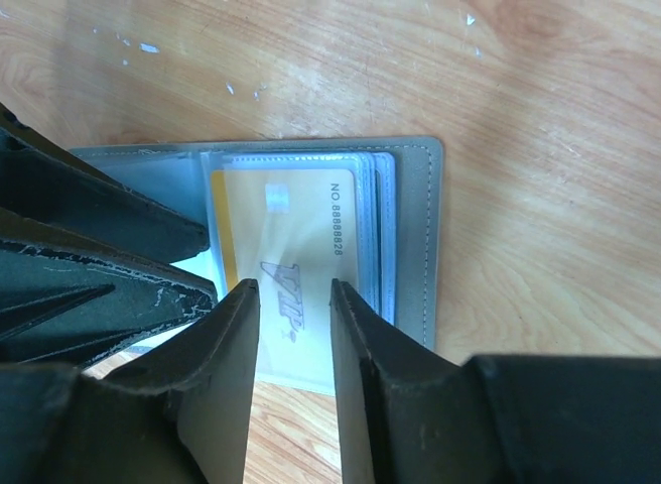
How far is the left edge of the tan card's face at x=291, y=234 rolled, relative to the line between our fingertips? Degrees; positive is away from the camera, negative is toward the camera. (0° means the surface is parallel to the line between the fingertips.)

20

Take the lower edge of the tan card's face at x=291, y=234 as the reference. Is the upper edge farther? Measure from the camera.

no

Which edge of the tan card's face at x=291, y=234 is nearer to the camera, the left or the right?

right

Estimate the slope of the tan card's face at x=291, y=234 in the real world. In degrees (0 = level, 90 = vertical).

2 degrees

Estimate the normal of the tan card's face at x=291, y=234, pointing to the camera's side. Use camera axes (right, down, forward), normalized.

(-0.28, 0.31, -0.91)

